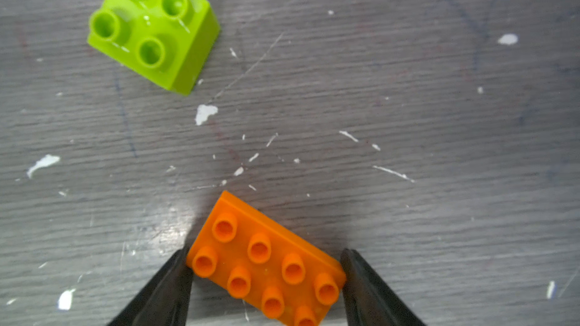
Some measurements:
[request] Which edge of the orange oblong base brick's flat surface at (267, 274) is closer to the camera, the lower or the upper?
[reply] upper
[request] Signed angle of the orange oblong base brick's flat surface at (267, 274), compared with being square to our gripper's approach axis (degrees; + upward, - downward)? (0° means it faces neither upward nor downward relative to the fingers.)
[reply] 23
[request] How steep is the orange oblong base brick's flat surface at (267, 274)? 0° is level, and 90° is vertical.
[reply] 2°
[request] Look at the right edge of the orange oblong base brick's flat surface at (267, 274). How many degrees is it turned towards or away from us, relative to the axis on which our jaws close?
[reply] away by 1°
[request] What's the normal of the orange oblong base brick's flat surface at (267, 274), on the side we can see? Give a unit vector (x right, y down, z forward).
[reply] [0.08, 0.16, -0.98]
